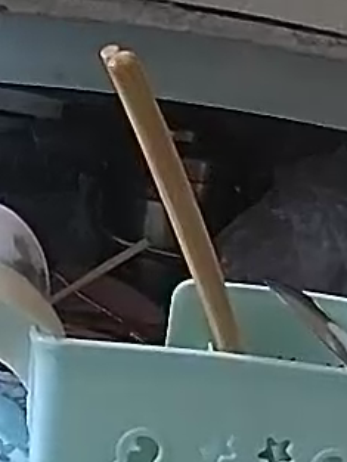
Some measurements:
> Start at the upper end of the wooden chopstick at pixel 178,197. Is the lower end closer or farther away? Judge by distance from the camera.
farther away
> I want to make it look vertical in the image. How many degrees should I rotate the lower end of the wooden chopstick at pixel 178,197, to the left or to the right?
turn it to the left by 21°
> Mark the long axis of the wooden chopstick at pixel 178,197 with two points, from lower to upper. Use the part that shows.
233,354 and 112,45
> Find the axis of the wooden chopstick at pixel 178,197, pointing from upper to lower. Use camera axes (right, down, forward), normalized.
x=0.28, y=0.77, z=0.58
